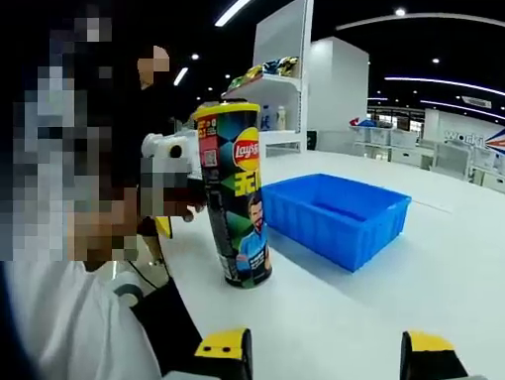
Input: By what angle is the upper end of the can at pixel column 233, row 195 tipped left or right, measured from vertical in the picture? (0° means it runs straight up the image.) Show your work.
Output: Ends: upper column 226, row 103; lower column 252, row 286
Result: 8 deg left
